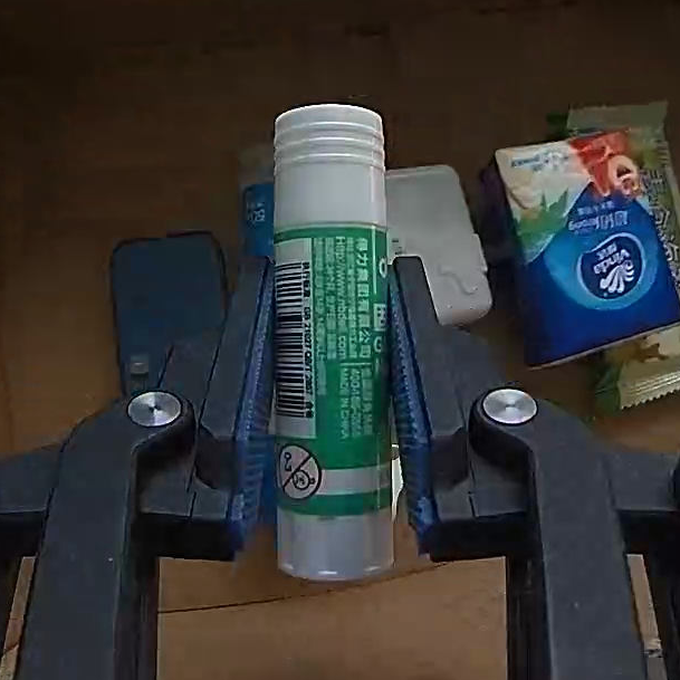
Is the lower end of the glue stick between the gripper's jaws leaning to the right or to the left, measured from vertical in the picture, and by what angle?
1 deg right
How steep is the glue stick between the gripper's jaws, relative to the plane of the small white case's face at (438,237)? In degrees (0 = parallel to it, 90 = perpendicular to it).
12 deg
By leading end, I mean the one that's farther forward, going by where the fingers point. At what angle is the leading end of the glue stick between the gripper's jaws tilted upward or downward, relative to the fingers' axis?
57 deg up
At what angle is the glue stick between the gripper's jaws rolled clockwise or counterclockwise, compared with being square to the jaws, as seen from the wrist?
1 deg CCW
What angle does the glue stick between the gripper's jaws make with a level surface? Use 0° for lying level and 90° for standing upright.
10 deg
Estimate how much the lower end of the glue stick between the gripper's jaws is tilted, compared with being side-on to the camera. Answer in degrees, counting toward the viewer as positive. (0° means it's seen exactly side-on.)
-3
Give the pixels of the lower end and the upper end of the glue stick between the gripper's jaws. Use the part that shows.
(335,582) and (326,104)
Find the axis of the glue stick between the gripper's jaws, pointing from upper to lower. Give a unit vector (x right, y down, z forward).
[0.02, 1.00, 0.04]
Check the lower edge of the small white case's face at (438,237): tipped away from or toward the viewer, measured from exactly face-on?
Toward
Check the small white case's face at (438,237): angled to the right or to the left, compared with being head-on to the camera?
Right
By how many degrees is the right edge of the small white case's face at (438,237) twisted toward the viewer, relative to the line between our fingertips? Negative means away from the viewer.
-15
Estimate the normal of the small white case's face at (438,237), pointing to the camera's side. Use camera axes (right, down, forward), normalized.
[0.29, -0.17, -0.94]
